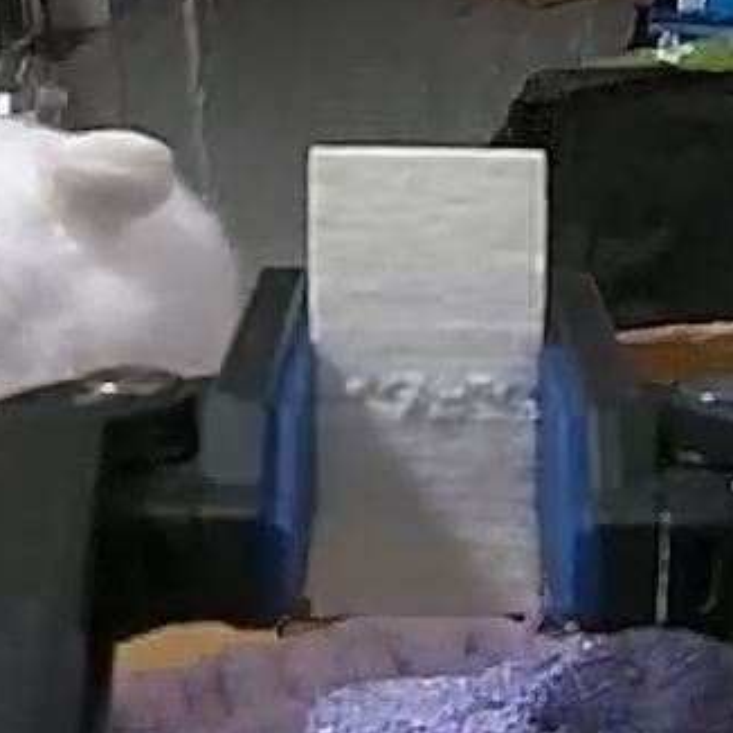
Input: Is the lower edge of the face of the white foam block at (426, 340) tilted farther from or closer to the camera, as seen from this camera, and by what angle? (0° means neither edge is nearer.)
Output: closer to the camera by 3 deg
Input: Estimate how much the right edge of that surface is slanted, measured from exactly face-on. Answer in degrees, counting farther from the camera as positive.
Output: -1
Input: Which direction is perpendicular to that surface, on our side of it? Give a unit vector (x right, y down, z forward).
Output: x=-0.05, y=-0.04, z=-1.00
